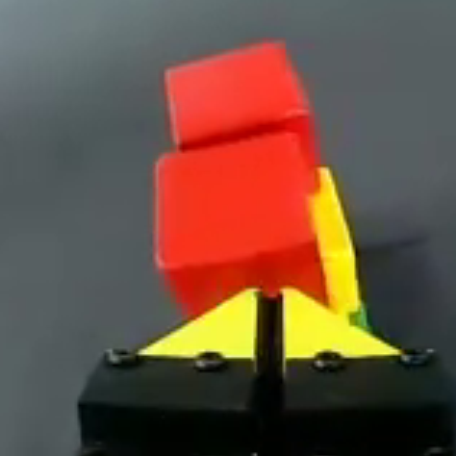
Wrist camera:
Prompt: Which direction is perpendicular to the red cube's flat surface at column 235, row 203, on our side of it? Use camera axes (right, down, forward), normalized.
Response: [-0.21, -0.65, -0.73]

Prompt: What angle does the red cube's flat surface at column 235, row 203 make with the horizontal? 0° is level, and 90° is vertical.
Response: 3 degrees

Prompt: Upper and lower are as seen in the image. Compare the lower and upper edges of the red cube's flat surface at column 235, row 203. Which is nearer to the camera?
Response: The lower edge

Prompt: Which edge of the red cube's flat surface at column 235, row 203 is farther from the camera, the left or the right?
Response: The left edge

